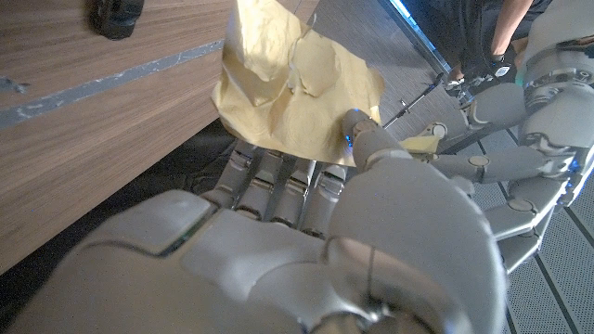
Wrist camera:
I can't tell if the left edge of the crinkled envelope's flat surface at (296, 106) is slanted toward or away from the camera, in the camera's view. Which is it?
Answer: toward
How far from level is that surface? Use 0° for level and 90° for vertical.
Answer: 84°
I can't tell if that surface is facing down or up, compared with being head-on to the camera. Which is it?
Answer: up
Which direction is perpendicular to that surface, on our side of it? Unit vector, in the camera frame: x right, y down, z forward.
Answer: [0.15, -0.14, -0.98]
